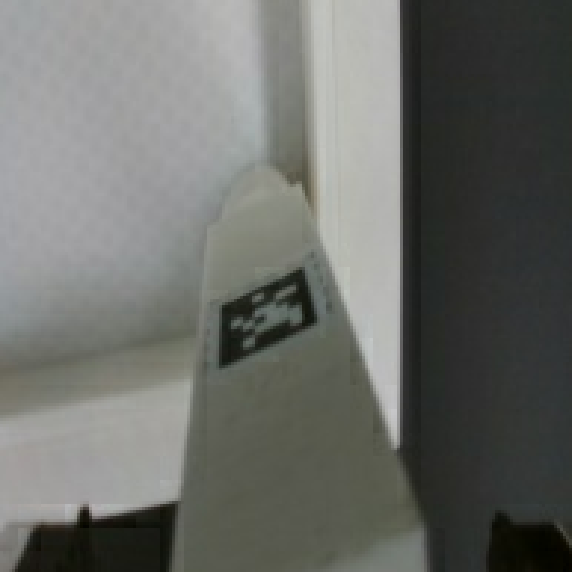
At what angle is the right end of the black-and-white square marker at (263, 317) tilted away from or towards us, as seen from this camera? 3 deg away
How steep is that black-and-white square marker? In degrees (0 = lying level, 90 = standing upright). 4 deg
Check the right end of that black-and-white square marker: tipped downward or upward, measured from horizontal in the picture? up
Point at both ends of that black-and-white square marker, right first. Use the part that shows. (311, 294) and (216, 339)
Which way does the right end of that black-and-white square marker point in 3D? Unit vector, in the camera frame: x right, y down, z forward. x=0.96, y=-0.25, z=0.11
